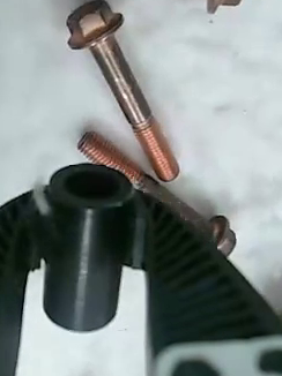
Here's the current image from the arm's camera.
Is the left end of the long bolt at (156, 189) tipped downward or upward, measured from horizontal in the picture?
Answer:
Up
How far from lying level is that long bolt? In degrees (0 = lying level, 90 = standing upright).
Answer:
4 deg
